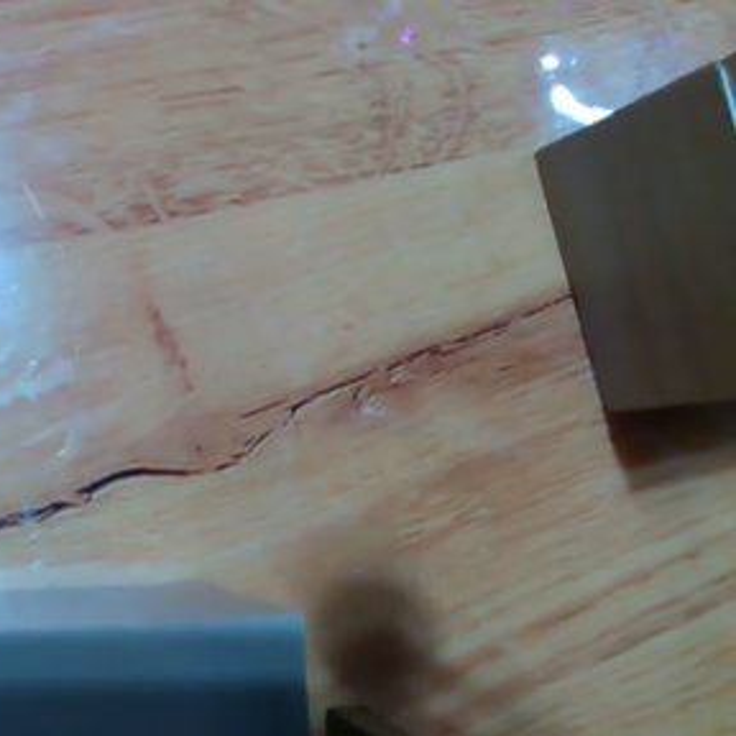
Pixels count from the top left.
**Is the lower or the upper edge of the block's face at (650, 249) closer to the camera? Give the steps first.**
Normal (right, down, forward): (-0.88, 0.24, -0.41)
Result: upper

